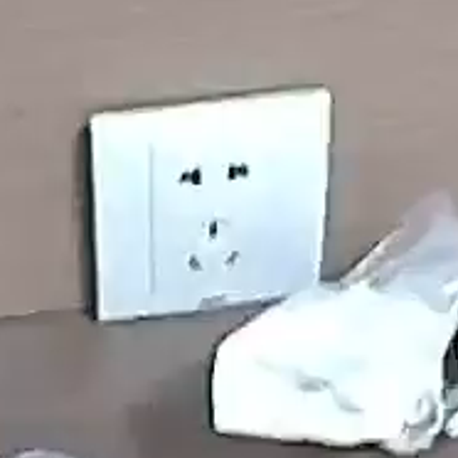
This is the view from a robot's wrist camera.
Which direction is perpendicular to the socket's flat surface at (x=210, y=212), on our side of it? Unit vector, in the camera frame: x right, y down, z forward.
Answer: [0.23, 0.52, -0.82]
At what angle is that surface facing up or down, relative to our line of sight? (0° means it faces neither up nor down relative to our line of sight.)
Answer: Down by 32 degrees.
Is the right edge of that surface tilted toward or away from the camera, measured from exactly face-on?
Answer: Away.
